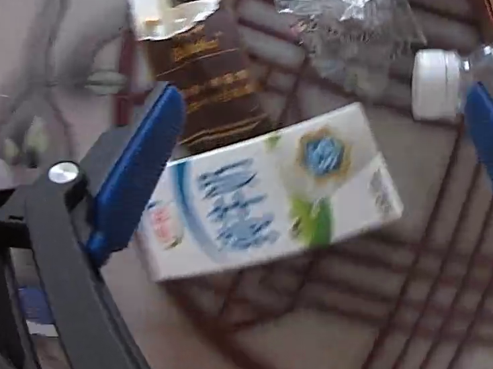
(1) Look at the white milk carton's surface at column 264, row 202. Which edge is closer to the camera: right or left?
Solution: right
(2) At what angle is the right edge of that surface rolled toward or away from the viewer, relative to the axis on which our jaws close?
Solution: toward by 4°
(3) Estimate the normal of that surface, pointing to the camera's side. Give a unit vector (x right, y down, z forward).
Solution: [-0.24, 0.03, -0.97]
